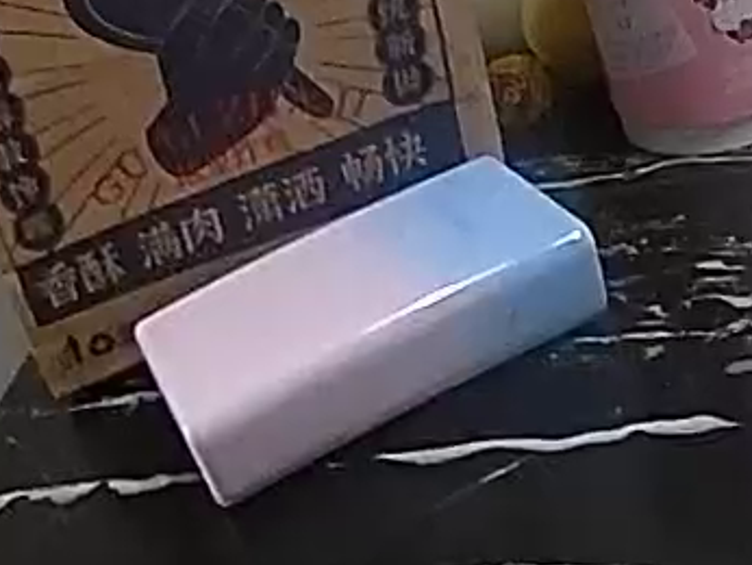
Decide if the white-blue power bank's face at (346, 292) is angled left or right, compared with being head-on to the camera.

Left.

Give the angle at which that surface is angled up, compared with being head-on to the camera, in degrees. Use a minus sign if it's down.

57

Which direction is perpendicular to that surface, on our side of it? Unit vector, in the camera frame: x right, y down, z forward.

[-0.28, -0.80, -0.52]

